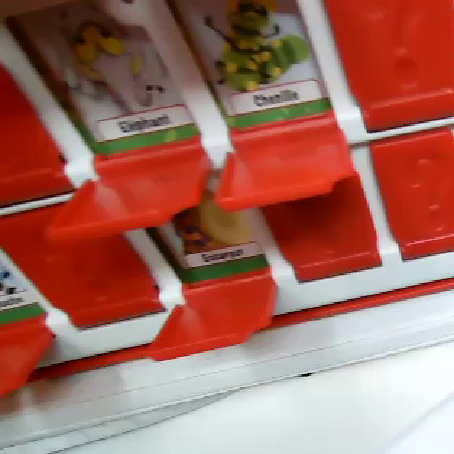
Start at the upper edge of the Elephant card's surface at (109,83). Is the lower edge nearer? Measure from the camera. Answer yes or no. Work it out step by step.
Normal (right, down, forward): [-0.11, 0.53, -0.84]
Result: No
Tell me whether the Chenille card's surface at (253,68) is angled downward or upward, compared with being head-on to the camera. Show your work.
Normal (right, down, forward): [-0.15, 0.51, -0.85]
Result: Downward
